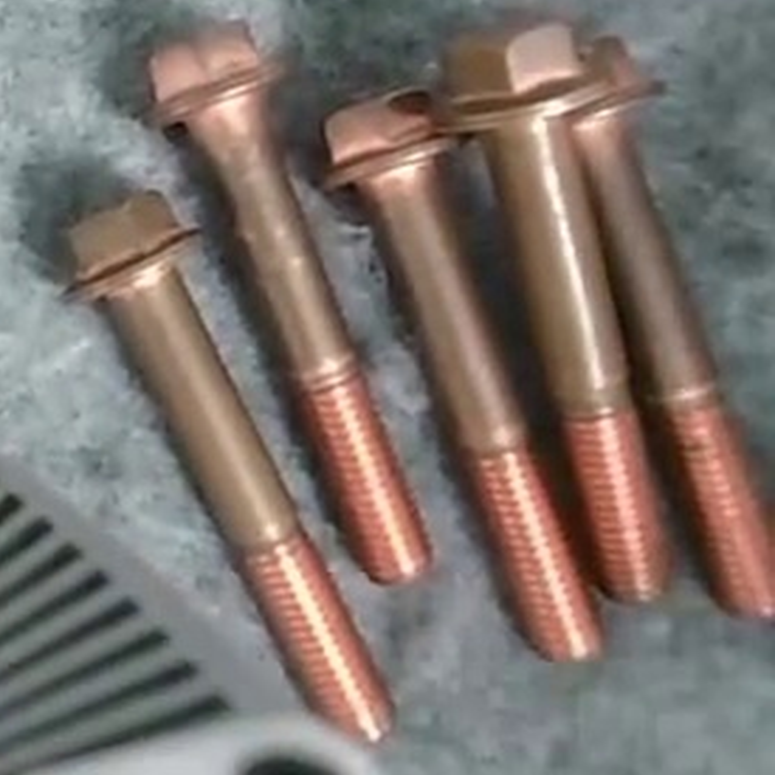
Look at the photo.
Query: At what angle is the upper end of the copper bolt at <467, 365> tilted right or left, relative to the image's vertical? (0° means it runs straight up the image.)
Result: left by 19 degrees
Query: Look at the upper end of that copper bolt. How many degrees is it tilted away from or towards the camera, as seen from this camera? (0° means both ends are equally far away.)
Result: towards the camera by 12 degrees
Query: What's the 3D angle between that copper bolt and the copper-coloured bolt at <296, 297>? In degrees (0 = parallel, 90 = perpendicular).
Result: 2 degrees
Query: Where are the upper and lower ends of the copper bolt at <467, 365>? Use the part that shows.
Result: <376, 97> and <568, 662>
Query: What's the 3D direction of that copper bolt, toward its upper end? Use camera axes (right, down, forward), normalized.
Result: [-0.27, -0.94, -0.20]
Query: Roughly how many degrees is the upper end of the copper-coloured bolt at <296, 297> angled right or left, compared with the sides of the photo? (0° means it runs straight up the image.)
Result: left by 21 degrees
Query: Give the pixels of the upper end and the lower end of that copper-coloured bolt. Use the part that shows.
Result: <197, 34> and <404, 581>
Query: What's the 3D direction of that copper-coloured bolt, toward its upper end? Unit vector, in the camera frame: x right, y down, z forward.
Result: [-0.31, -0.93, -0.19]
